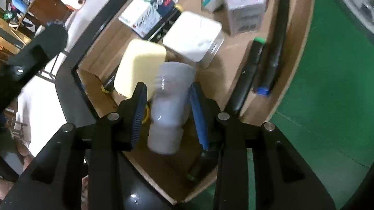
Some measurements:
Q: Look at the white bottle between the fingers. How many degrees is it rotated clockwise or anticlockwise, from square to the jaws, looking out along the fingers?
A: 12 deg clockwise
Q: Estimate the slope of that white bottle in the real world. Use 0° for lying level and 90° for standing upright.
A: 11 deg
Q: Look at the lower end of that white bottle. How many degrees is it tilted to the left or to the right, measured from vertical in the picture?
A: 11 deg left
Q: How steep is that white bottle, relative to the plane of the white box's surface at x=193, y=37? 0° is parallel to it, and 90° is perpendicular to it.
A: 9 deg
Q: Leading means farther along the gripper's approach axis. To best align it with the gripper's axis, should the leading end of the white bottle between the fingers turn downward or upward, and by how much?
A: turn it 63 deg down
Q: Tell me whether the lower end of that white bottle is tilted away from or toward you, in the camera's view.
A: away
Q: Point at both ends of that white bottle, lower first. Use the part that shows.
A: x=160, y=154 and x=178, y=62
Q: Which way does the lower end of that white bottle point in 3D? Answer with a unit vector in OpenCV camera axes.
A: [-0.18, 0.98, 0.13]
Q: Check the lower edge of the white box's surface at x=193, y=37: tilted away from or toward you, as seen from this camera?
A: toward
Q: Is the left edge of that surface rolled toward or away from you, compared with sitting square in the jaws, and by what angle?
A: 26 deg away
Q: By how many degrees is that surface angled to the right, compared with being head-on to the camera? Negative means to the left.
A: -19
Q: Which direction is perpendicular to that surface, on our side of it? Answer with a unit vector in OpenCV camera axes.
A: [-0.32, -0.09, -0.94]
